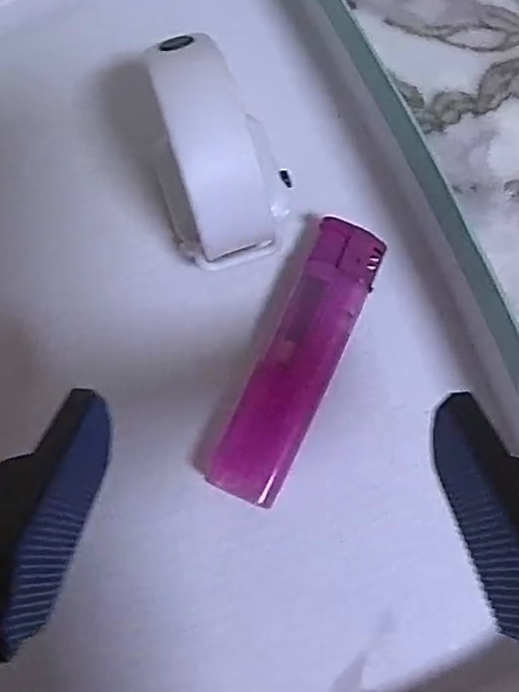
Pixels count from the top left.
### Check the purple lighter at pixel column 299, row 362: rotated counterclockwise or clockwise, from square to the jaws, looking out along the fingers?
Clockwise

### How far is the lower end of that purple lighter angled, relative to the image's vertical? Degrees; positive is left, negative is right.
25

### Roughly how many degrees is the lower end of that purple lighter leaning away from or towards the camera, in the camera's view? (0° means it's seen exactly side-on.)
Towards the camera by 6°

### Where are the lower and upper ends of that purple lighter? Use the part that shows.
column 235, row 495 and column 360, row 227

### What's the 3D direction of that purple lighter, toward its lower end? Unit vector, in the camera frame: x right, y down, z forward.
[-0.43, 0.90, -0.10]

